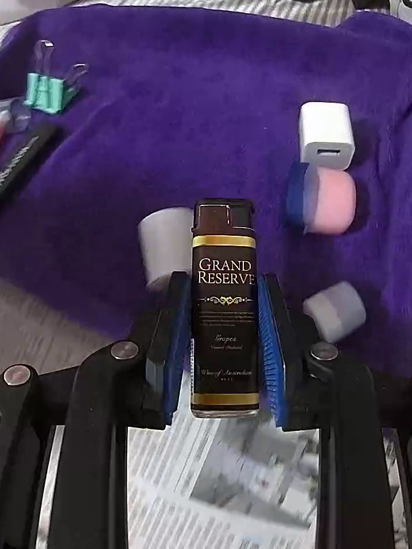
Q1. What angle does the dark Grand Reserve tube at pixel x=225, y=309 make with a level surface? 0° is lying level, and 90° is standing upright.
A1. 1°

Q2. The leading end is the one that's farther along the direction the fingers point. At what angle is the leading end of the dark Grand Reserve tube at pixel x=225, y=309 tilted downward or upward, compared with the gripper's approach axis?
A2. 48° upward

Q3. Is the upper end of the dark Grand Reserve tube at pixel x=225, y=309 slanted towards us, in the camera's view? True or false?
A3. false

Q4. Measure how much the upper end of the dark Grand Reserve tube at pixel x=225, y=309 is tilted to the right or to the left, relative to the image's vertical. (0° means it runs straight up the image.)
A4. 0°

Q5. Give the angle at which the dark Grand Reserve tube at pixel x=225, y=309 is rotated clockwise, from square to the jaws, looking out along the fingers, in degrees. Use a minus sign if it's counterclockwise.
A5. 0

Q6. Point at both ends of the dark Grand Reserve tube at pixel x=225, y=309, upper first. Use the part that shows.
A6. x=226, y=199 and x=225, y=417

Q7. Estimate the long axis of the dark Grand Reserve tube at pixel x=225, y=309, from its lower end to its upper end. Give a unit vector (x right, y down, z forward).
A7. [0.02, -0.97, 0.25]

